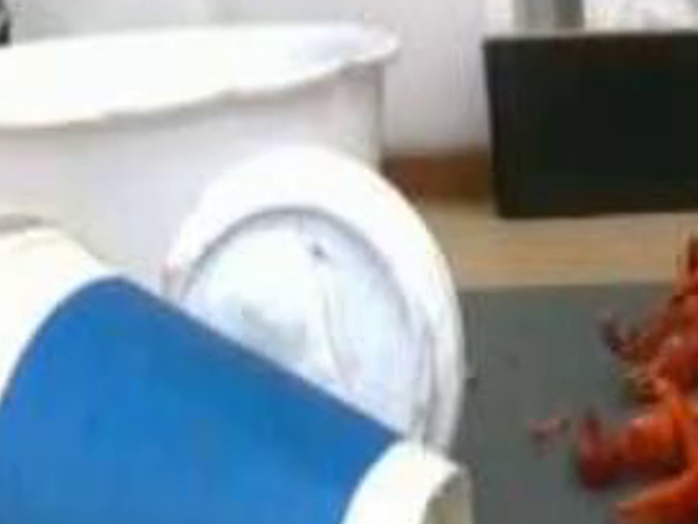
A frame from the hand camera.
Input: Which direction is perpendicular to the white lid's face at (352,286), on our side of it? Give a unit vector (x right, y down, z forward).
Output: [-0.07, -0.06, -1.00]
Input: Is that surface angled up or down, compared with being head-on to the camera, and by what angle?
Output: 3° up.
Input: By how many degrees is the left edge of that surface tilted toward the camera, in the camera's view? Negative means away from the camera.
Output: -4
